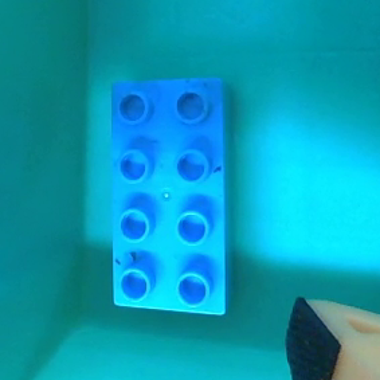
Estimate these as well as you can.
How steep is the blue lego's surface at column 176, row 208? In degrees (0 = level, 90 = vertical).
1°

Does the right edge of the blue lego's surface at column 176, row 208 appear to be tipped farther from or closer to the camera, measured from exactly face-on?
Closer to the camera

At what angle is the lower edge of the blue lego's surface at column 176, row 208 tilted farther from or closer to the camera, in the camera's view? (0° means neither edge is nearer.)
7° farther from the camera

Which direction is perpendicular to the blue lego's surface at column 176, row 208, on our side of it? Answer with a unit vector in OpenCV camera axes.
x=-0.20, y=0.08, z=-0.98

